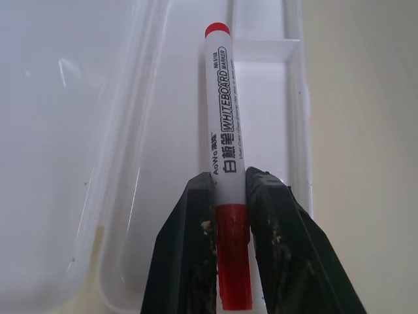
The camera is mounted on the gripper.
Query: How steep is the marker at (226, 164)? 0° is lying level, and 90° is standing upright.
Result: 5°
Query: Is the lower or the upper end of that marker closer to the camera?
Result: lower
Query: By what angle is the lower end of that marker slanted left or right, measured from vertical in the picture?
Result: right by 4°
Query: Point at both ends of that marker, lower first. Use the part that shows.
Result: (236, 309) and (216, 22)
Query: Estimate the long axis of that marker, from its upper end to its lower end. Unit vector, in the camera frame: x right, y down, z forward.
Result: (0.04, 0.91, -0.41)
